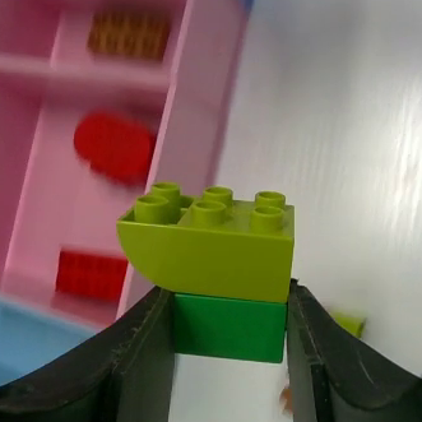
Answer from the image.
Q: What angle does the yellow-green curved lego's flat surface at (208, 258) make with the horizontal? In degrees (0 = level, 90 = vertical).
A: 35°
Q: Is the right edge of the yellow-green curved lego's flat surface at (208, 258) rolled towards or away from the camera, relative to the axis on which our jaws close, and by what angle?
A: Towards by 7°
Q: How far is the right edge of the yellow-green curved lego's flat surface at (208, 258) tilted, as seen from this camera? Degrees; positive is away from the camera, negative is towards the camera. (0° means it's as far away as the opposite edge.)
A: -12
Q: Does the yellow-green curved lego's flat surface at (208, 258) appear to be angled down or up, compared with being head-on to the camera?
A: Down
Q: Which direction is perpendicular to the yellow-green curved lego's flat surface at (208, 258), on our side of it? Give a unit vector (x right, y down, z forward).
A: x=-0.18, y=0.41, z=-0.89
